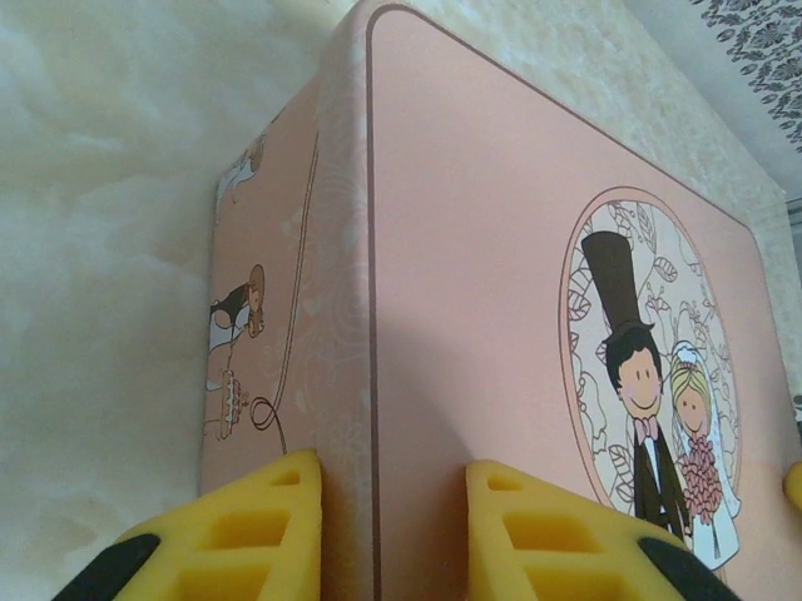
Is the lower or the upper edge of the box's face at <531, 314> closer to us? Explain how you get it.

Normal (right, down, forward): [0.62, -0.21, -0.75]
Result: lower

